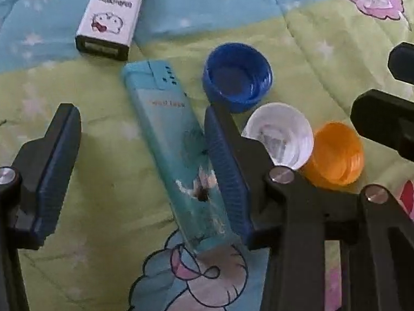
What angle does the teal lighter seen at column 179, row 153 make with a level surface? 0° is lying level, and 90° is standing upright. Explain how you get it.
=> Ends: lower column 213, row 248; upper column 144, row 58
Axis, upper to lower (right, down, forward): (0.36, 0.92, -0.16)
Up: (0.27, -0.29, -0.92)
Result: 1°.
